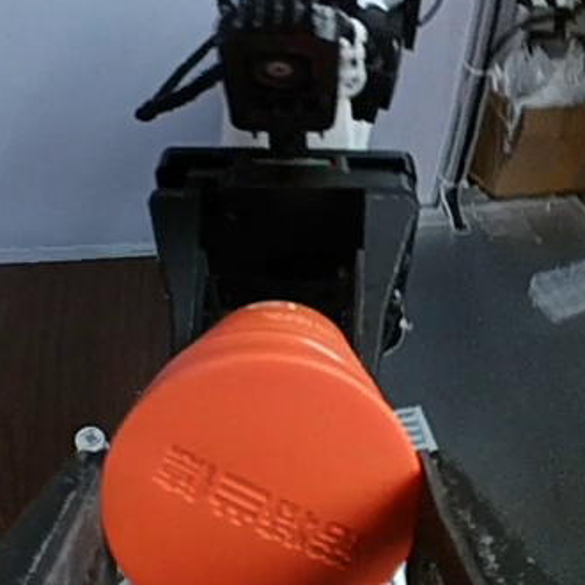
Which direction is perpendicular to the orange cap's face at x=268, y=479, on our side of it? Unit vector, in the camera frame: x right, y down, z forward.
[0.06, 0.05, -1.00]
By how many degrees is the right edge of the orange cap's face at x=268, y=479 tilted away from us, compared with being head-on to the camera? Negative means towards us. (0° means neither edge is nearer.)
1
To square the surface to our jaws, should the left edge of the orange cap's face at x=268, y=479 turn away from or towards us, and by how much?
0°
